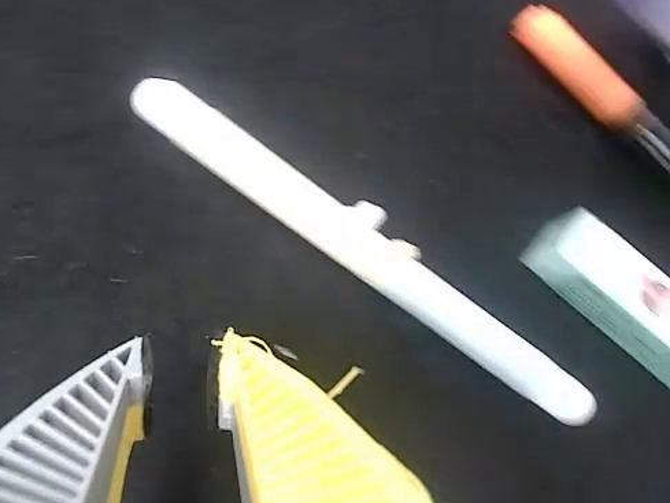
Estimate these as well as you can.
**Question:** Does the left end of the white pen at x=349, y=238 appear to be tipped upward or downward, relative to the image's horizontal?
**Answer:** up

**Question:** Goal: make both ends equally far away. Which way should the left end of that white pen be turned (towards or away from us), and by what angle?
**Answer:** turn it 9 degrees away from us

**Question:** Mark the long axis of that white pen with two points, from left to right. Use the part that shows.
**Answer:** x=138, y=83 and x=592, y=415

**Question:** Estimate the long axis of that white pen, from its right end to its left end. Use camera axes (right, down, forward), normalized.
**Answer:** x=-0.80, y=-0.59, z=-0.13

